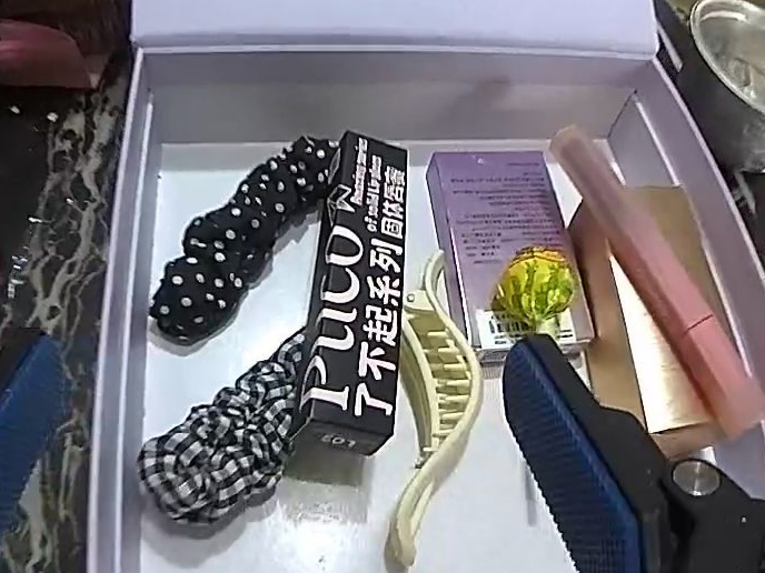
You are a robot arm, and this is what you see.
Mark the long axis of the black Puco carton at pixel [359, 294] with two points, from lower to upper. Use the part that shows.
[343, 454] and [371, 133]
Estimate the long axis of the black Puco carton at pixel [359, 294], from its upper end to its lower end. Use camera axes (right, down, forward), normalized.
[-0.04, 0.82, -0.58]
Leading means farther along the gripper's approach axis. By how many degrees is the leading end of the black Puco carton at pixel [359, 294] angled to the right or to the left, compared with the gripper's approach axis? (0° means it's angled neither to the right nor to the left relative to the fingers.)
Right by 10 deg.
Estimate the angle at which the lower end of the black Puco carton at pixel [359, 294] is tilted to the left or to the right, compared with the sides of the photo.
Left by 5 deg.
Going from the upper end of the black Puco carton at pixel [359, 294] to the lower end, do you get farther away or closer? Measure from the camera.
Closer.
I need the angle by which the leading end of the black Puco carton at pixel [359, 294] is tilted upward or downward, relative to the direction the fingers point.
Up by 29 deg.
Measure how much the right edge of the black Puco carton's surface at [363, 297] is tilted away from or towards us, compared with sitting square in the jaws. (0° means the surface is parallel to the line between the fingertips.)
Away by 13 deg.
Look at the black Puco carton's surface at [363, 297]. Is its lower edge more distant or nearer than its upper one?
Nearer.
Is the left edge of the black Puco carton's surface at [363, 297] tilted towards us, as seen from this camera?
Yes.
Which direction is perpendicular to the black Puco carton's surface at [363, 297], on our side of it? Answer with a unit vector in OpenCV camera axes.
[0.36, -0.52, -0.77]
